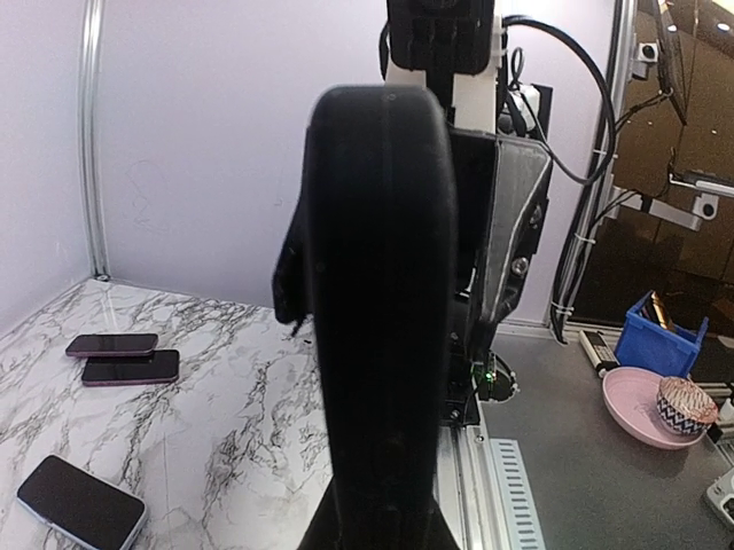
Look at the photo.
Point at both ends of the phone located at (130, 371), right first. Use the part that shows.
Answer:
(180, 366) and (81, 375)
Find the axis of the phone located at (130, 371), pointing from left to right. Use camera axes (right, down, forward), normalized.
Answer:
x=0.90, y=-0.06, z=0.43
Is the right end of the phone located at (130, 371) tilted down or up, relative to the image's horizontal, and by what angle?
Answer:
5° up
